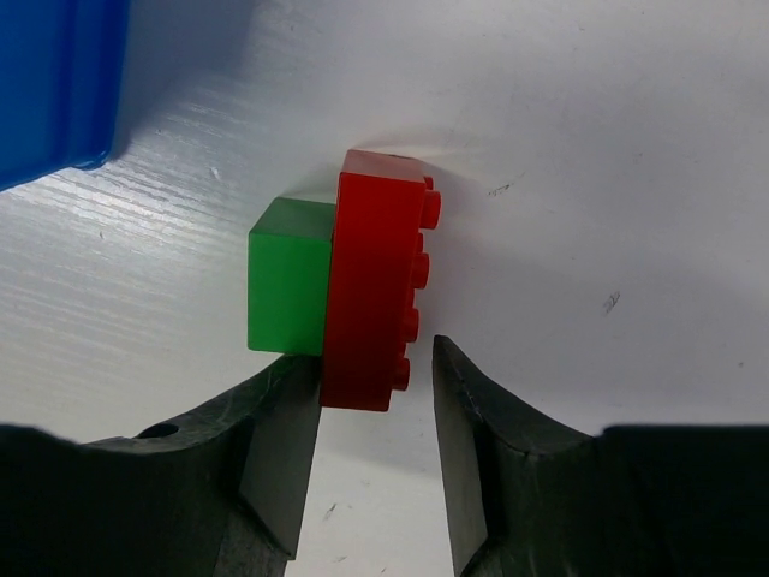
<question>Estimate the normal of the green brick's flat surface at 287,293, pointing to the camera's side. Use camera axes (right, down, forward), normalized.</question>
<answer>(-0.01, 0.41, -0.91)</answer>
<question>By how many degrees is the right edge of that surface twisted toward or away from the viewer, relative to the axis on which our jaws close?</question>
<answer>Away by 1°</answer>
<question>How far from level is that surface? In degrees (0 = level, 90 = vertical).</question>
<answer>2°</answer>
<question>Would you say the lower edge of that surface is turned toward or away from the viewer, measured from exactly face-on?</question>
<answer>Away</answer>
